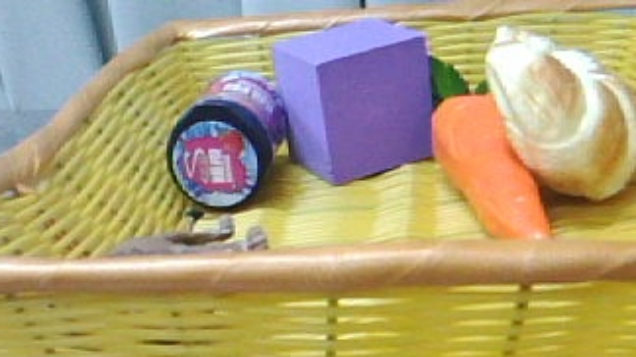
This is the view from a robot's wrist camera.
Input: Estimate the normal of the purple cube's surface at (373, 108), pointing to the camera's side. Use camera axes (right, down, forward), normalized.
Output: (0.41, 0.26, -0.88)
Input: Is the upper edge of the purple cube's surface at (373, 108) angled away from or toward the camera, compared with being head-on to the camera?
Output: toward
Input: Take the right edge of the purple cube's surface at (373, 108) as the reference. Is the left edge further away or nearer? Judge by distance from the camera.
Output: nearer
